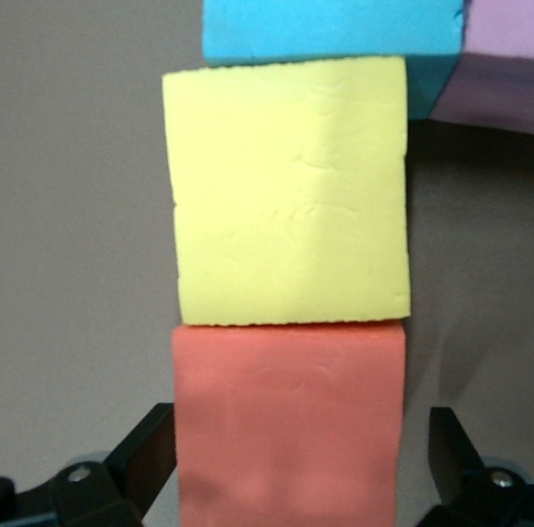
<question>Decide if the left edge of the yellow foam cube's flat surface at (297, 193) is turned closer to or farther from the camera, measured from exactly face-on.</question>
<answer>farther from the camera</answer>
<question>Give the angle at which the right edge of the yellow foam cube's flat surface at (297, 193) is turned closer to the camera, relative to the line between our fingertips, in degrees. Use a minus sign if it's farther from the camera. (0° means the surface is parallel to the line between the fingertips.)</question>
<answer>4</answer>
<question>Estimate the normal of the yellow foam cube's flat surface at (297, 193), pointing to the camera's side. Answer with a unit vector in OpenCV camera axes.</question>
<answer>x=-0.22, y=0.07, z=-0.97</answer>
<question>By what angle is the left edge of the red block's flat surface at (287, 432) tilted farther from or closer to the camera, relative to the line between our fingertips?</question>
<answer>farther from the camera by 3°</answer>
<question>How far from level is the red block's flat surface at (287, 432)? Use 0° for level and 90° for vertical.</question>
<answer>1°</answer>
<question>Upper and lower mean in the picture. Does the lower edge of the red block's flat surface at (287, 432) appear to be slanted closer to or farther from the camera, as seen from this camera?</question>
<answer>farther from the camera</answer>
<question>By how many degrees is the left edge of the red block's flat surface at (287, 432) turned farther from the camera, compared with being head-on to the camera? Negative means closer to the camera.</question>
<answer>10</answer>
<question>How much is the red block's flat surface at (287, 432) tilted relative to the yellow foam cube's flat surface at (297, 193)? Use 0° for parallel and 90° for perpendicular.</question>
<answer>1°</answer>
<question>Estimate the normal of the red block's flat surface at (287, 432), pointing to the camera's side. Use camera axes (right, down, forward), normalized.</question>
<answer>x=-0.21, y=0.08, z=-0.97</answer>
